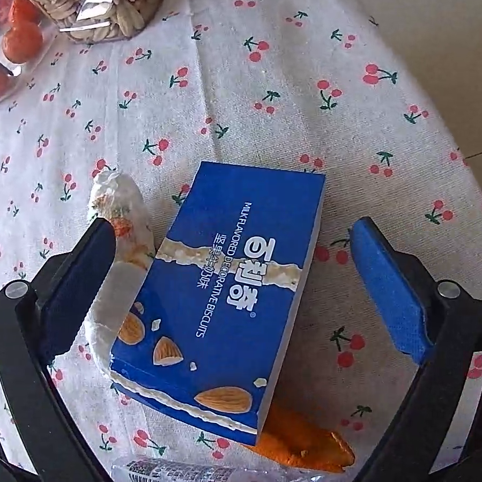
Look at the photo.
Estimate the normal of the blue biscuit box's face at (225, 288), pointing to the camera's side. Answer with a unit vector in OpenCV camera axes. [-0.23, -0.42, -0.88]
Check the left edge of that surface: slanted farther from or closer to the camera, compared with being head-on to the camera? Farther.
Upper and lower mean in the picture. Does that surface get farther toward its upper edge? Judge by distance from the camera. Yes.
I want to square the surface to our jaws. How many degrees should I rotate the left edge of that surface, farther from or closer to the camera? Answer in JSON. {"turn": "closer", "degrees": 14}
